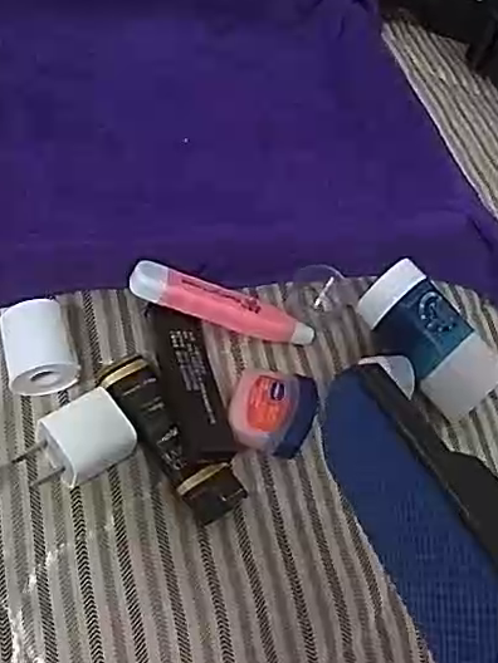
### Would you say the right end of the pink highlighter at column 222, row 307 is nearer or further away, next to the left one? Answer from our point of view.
further away

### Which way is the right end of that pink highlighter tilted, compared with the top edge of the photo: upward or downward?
down

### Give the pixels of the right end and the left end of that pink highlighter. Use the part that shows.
column 314, row 338 and column 130, row 274

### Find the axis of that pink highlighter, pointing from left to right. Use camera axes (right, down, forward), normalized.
x=0.88, y=0.31, z=0.36

